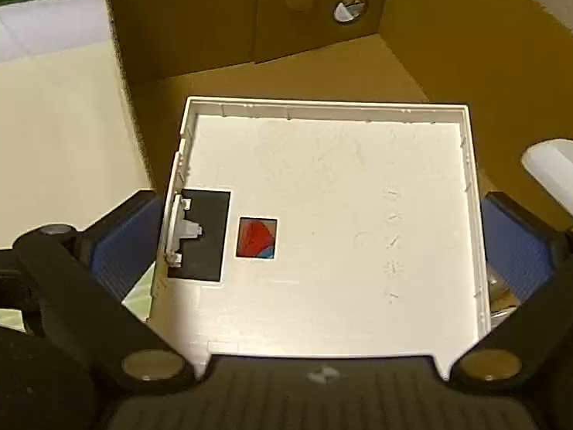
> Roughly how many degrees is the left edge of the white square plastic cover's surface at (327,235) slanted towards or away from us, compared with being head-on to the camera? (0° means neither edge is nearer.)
3 deg away from us.
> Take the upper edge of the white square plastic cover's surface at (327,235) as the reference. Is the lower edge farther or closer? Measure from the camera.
Closer.
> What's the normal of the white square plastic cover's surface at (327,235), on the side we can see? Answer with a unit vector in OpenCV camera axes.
(-0.11, -0.36, -0.93)
